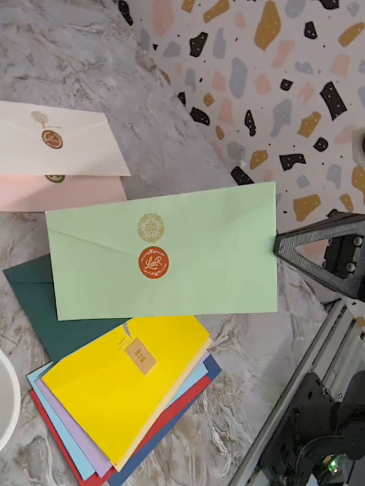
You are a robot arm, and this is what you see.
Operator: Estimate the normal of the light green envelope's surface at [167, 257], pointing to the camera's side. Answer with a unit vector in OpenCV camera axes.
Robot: [0.09, 0.06, -0.99]
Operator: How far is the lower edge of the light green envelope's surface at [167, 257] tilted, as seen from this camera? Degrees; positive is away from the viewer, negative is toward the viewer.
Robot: 5
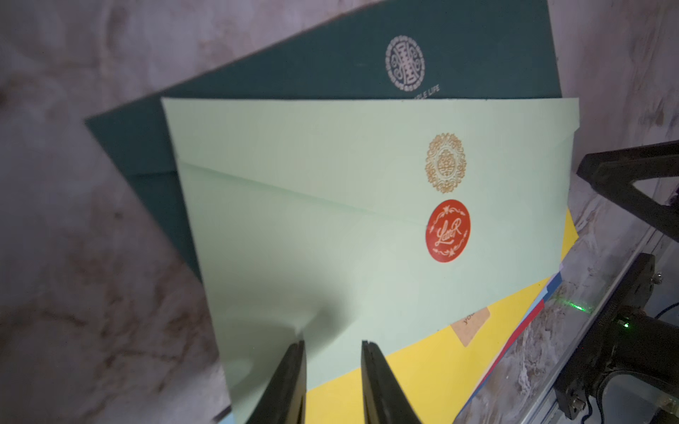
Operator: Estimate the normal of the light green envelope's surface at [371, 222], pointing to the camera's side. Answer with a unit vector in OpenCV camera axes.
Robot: [0.43, 0.11, -0.90]
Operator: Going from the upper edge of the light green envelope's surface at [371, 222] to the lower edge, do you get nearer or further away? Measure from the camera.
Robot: Further away.
